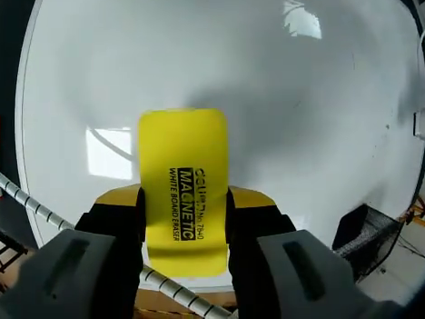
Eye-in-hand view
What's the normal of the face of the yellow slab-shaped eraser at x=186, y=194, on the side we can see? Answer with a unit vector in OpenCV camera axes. x=0.13, y=0.10, z=-0.99
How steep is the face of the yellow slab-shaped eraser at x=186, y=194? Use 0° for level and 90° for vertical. 9°
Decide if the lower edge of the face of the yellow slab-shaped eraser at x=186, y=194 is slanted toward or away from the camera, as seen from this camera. away
